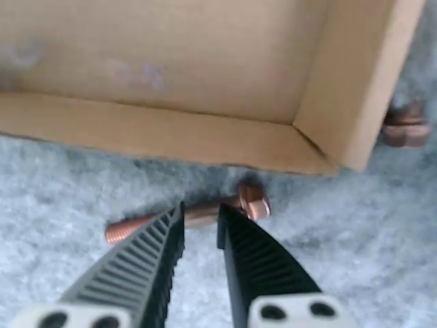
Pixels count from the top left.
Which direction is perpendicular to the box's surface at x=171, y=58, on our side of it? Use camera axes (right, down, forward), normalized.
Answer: (-0.02, 0.39, -0.92)
